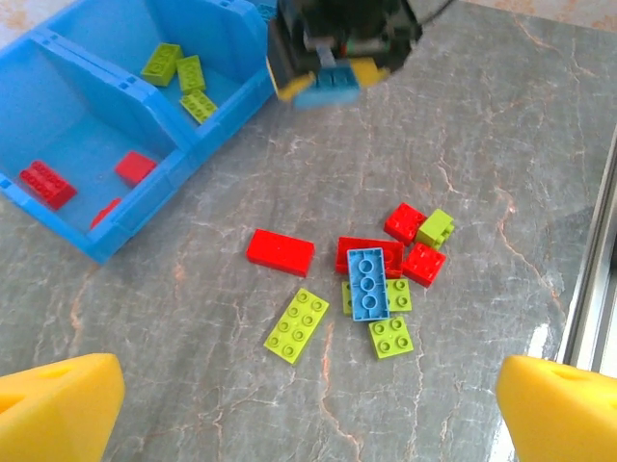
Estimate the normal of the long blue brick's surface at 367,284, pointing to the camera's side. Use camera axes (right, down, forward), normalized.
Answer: (-0.09, -0.27, -0.96)
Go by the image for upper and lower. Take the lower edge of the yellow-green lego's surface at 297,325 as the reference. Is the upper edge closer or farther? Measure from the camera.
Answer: Farther
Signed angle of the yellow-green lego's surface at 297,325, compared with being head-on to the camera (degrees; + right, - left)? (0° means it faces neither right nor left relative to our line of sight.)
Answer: -5
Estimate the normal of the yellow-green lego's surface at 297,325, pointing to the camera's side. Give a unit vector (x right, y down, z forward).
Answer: (-0.06, -0.44, -0.89)
